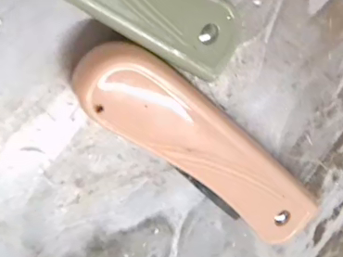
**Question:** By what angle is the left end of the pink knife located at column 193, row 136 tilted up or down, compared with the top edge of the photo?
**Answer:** 38° up

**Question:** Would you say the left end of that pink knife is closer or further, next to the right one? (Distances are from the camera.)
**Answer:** Closer

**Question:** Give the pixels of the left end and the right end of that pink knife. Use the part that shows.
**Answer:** column 84, row 52 and column 310, row 225

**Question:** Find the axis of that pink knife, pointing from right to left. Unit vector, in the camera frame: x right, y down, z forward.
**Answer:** [-0.66, -0.46, -0.60]

